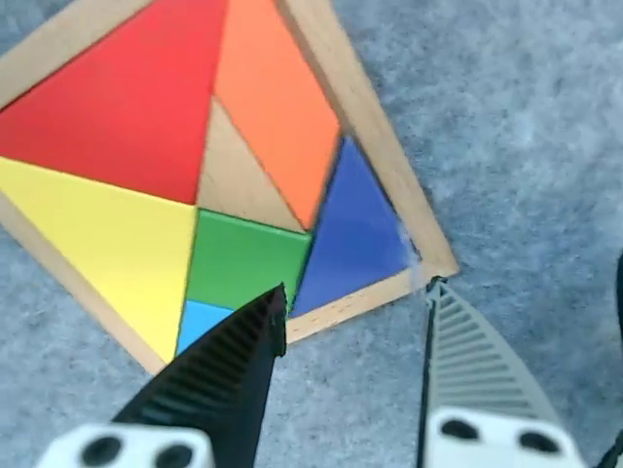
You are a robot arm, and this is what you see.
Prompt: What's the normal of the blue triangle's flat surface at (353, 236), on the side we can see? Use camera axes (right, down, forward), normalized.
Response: (-0.01, 0.47, -0.88)

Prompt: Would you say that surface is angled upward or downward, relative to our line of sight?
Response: down

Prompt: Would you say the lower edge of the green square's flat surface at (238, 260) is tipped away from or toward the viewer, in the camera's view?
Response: away

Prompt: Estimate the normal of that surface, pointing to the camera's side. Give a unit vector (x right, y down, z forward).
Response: (-0.03, 0.47, -0.88)

